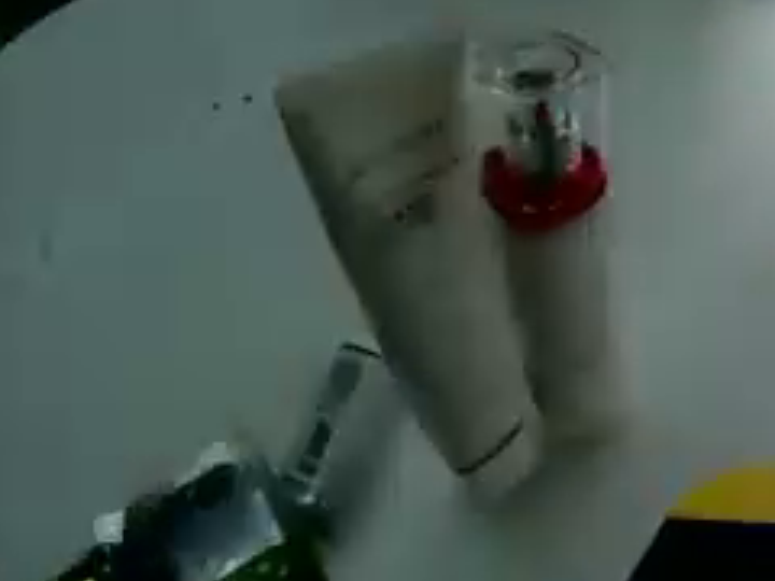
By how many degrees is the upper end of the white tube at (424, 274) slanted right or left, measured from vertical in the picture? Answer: 19° left
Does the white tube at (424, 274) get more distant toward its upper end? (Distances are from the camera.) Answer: no
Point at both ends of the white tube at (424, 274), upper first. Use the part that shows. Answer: (367, 54) and (515, 484)
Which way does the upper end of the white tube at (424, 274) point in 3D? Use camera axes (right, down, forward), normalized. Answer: (-0.30, -0.72, -0.62)
